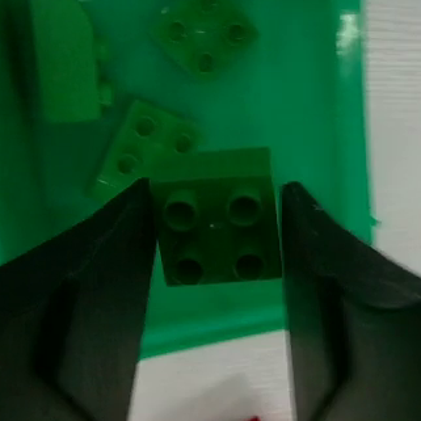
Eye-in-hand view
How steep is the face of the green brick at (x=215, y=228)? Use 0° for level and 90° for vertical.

13°

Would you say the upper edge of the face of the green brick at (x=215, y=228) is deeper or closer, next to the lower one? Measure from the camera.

closer

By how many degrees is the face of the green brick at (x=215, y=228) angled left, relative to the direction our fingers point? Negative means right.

2

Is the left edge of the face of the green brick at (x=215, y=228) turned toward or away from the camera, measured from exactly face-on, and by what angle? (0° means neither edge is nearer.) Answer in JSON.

{"direction": "away", "degrees": 4}

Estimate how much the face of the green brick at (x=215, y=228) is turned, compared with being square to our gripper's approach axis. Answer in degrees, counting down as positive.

-37

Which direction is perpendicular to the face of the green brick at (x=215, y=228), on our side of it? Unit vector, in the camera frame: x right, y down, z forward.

(-0.07, 0.38, -0.92)

